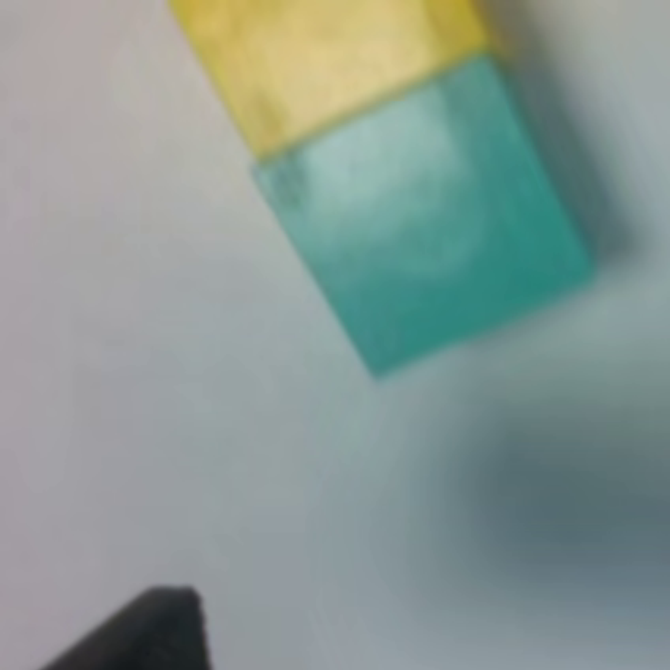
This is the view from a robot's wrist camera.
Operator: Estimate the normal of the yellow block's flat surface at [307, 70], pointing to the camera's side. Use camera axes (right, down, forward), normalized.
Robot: [-0.23, 0.22, -0.95]
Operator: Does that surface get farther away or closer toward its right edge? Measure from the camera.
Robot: Closer.
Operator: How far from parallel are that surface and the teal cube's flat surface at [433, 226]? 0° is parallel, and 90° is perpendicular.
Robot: 3 degrees.
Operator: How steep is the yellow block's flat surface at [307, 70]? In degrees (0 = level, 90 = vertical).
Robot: 0 degrees.
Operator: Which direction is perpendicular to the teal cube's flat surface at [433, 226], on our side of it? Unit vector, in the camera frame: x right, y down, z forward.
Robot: [-0.19, 0.20, -0.96]
